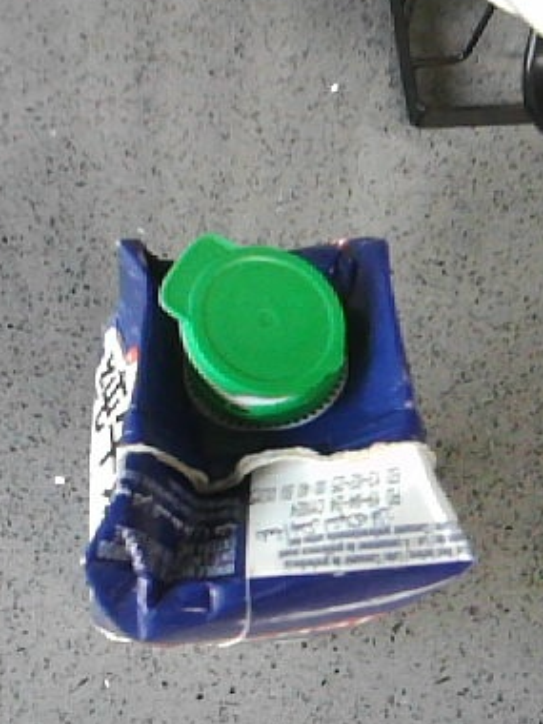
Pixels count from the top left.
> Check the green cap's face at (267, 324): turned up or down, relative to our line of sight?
Up
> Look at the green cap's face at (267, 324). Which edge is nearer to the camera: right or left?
The left edge
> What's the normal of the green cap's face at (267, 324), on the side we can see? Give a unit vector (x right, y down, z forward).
[0.15, -0.35, -0.92]
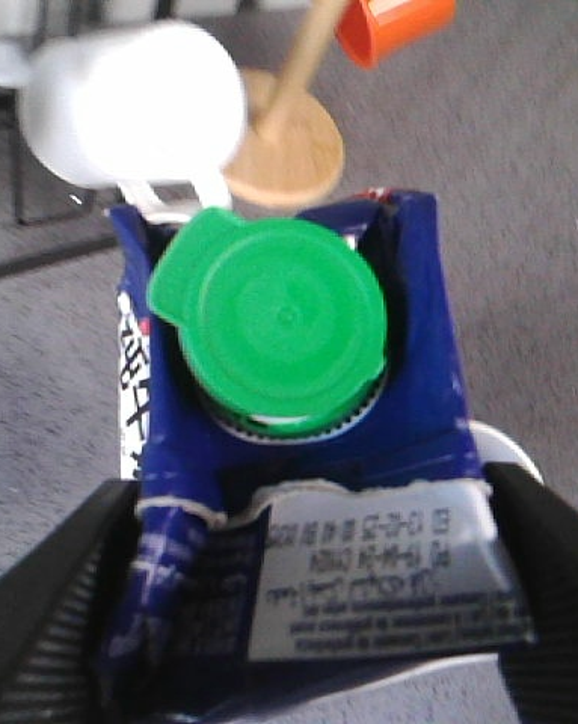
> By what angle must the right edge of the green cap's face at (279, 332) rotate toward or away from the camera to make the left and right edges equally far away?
Turn it toward the camera by 2°
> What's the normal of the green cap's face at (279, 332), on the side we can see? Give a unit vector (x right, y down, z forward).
[0.04, -0.09, -0.99]
